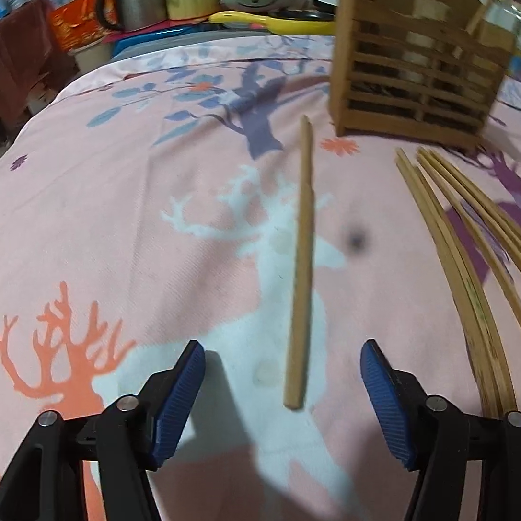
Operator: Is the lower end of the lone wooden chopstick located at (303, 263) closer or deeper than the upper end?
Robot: Closer
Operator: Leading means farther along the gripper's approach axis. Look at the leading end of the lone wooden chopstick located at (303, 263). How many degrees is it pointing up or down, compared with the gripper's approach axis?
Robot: 43° up
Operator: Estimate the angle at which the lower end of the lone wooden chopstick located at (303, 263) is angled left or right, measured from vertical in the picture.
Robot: 2° left
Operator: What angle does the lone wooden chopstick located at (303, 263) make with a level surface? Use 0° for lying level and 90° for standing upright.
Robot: 0°
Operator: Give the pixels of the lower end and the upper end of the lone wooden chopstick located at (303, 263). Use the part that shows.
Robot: (295, 410) and (308, 115)
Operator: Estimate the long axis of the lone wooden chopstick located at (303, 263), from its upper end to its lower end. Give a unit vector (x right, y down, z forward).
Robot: x=-0.11, y=0.83, z=-0.55
